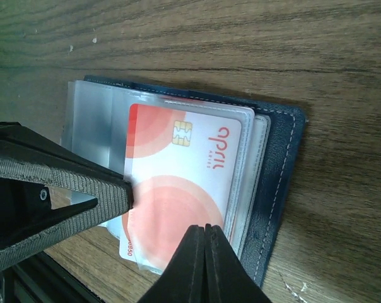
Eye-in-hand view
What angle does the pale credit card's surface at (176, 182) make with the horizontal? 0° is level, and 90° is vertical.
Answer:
16 degrees
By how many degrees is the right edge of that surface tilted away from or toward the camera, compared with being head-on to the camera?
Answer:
Toward by 25 degrees
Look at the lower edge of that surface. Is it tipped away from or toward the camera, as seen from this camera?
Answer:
Away
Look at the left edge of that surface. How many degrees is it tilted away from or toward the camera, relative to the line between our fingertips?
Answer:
Away by 18 degrees
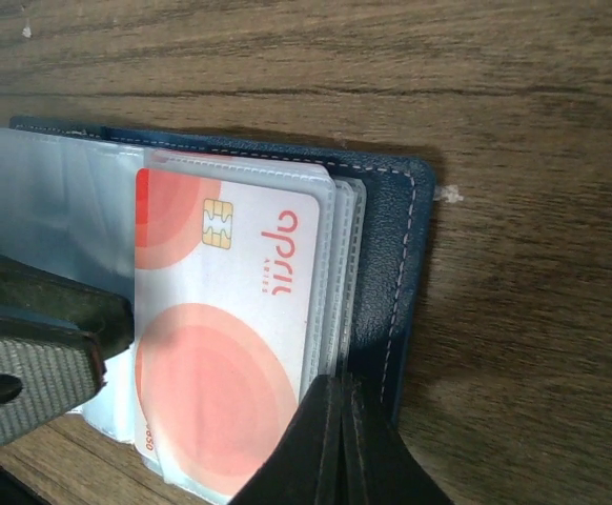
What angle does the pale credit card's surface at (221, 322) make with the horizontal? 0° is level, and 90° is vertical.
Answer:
3 degrees
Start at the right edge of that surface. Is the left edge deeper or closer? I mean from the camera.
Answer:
Deeper
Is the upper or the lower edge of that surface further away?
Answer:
Lower
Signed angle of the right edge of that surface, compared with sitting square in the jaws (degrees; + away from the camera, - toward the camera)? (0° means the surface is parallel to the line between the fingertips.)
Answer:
-25
